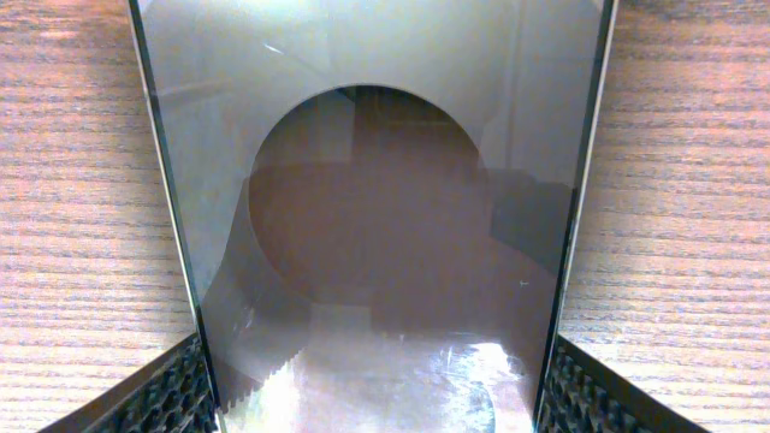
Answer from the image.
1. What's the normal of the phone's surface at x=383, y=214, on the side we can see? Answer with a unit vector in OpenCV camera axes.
x=-0.01, y=0.33, z=-0.94
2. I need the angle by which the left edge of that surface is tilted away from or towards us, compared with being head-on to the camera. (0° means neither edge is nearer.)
1° away
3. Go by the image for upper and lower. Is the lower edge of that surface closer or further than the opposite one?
further
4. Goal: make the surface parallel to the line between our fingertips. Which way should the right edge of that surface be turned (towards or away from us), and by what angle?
0°
